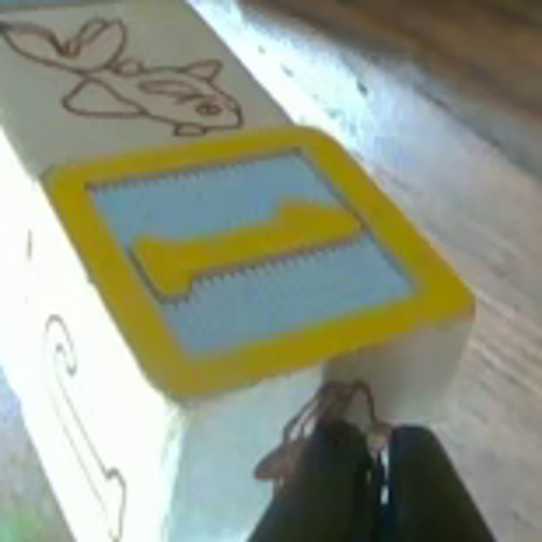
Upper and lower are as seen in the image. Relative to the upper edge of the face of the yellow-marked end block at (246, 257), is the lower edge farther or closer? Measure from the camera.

Closer

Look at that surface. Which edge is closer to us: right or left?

Left

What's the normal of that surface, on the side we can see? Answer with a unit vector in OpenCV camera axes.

x=0.13, y=-0.72, z=-0.68

